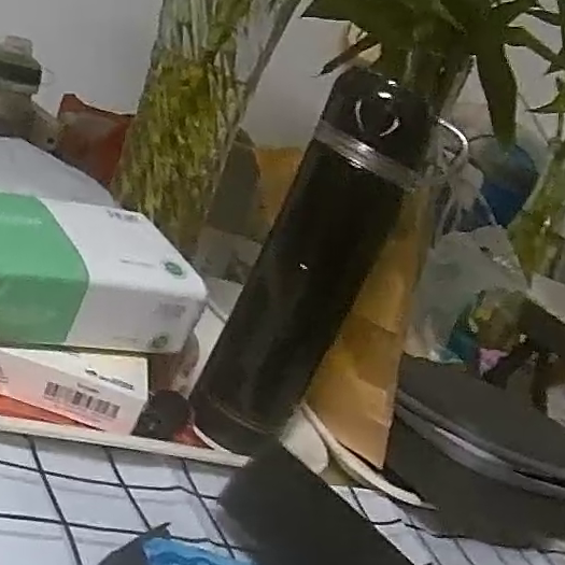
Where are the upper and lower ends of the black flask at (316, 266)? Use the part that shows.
(400, 84) and (218, 444)
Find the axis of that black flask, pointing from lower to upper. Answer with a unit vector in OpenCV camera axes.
(0.47, -0.86, -0.21)
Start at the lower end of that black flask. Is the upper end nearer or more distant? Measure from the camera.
nearer
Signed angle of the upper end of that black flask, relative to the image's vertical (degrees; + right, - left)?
27
